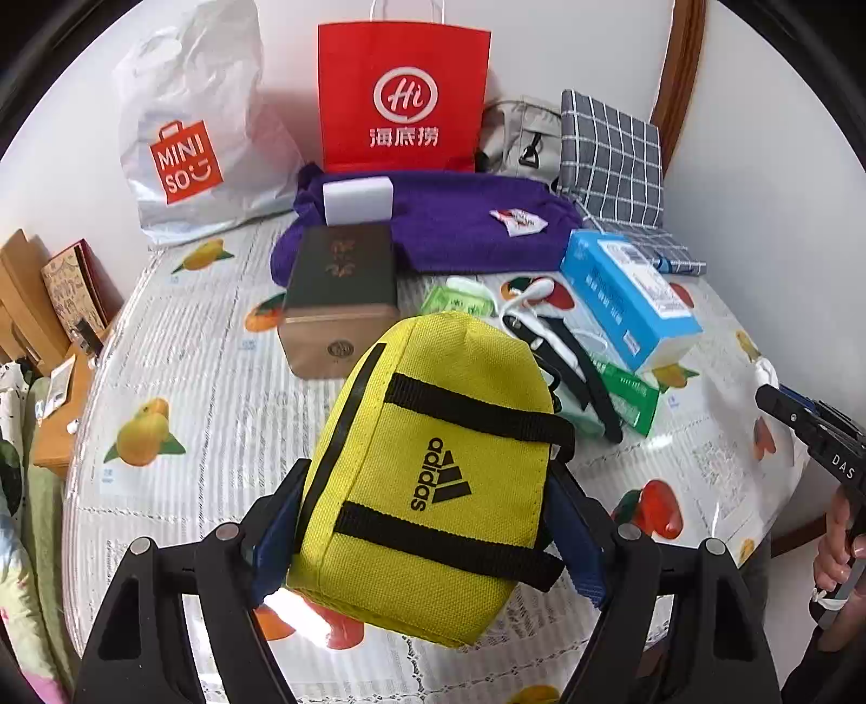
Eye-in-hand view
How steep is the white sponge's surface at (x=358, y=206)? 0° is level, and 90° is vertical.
90°
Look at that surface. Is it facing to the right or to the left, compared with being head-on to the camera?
right
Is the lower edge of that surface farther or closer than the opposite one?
farther
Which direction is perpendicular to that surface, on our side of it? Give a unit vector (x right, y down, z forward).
x=0.33, y=0.75, z=-0.57
